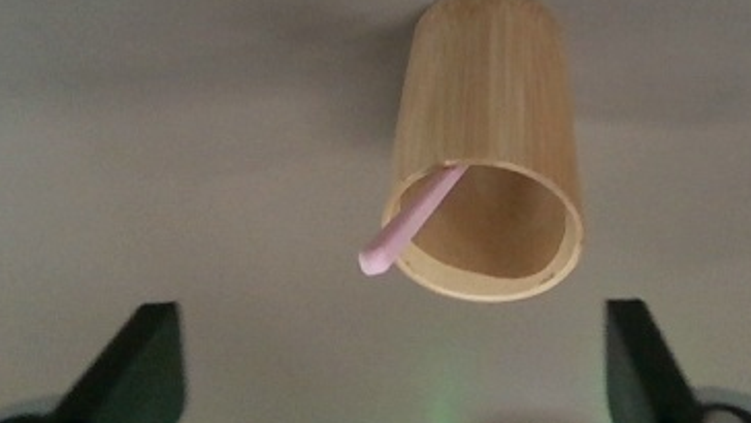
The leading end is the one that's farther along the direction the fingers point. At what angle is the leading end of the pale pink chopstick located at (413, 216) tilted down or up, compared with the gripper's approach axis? 17 degrees up
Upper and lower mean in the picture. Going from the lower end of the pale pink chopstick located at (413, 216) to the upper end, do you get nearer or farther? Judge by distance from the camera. farther
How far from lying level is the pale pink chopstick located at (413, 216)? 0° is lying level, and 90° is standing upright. 63 degrees
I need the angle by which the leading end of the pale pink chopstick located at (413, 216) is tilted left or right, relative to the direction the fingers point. 29 degrees right
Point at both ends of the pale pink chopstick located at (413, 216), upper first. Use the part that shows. (461, 162) and (363, 271)
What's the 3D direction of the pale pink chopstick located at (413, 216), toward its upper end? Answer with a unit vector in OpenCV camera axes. x=0.53, y=-0.52, z=0.67
